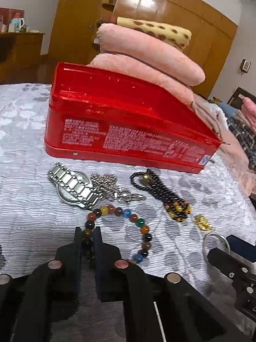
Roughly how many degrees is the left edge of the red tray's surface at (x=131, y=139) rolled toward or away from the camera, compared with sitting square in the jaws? 6 degrees toward the camera.
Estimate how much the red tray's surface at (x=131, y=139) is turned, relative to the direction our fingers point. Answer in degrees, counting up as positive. -36
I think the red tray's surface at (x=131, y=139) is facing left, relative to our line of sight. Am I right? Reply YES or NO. NO
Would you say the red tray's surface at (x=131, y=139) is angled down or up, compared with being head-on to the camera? Down.
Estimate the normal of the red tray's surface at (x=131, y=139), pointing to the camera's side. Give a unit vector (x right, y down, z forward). (0.27, 0.71, -0.65)
